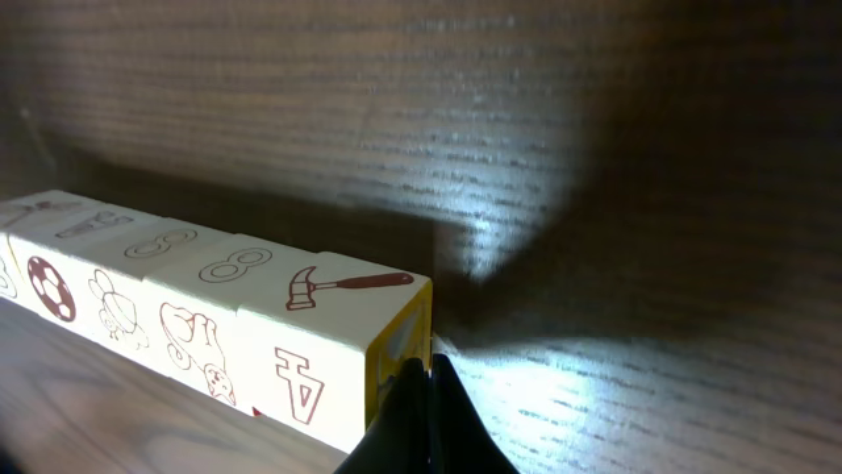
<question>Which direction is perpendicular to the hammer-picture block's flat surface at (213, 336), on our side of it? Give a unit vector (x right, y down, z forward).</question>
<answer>[-0.41, 0.33, -0.85]</answer>
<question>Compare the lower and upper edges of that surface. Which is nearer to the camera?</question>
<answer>Upper</answer>
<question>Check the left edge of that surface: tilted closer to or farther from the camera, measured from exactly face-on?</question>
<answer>Farther</answer>
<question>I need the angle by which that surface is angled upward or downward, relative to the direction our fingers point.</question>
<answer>3° up</answer>
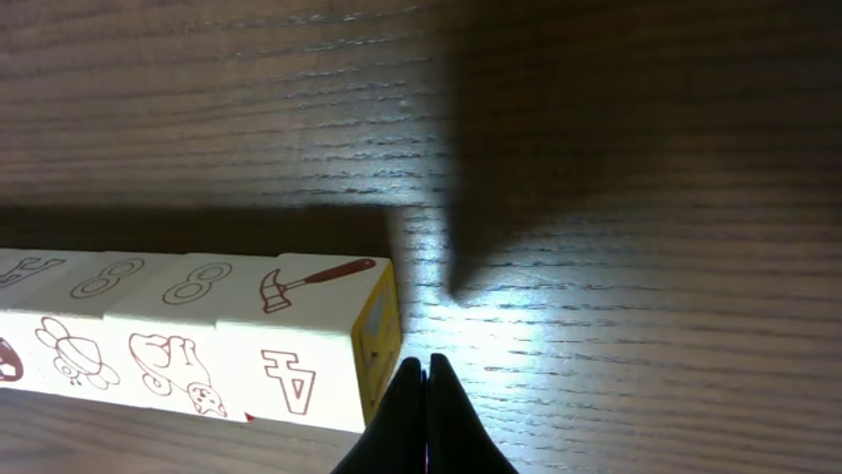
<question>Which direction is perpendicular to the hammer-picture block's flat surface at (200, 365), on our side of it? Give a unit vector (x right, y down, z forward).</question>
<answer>[-0.19, 0.40, -0.90]</answer>
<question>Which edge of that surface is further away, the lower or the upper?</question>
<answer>Lower</answer>
